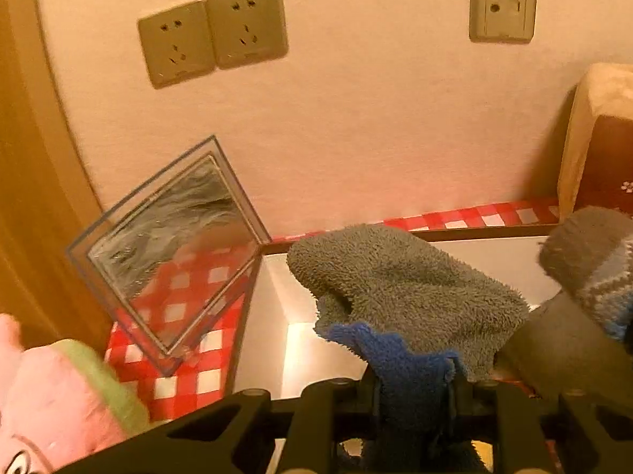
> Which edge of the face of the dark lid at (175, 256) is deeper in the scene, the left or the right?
The right edge
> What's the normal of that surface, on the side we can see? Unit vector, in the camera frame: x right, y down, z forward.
(0.73, 0.00, -0.68)
